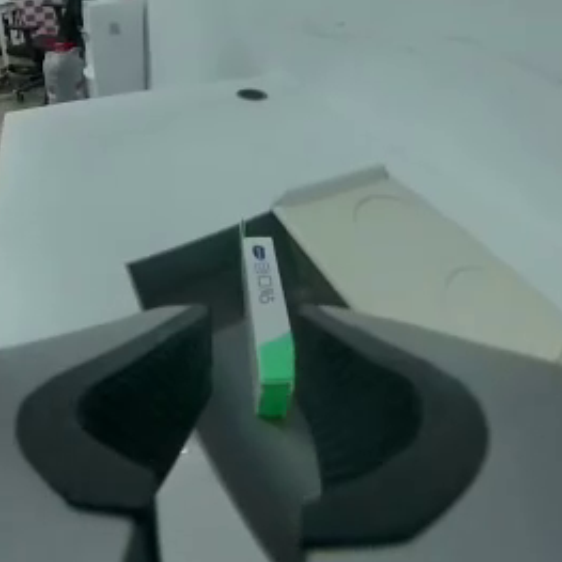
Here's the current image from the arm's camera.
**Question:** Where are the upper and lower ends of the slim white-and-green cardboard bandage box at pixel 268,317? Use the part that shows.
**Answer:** 255,223 and 282,419

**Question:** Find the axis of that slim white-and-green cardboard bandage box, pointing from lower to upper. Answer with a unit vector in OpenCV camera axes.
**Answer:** x=-0.15, y=-0.84, z=0.53

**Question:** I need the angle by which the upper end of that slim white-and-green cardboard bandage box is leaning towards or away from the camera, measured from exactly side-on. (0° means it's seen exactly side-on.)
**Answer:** Away by 28 deg.

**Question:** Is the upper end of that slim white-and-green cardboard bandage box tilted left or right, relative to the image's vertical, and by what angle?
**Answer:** Left by 8 deg.

